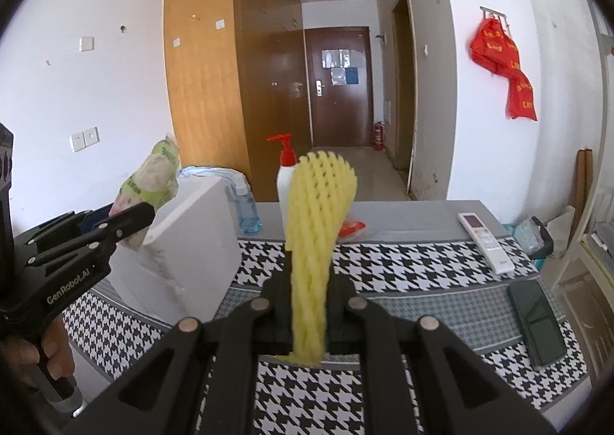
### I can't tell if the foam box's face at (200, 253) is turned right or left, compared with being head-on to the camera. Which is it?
Right

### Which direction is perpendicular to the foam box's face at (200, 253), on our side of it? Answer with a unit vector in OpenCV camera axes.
(0.98, 0.00, -0.17)

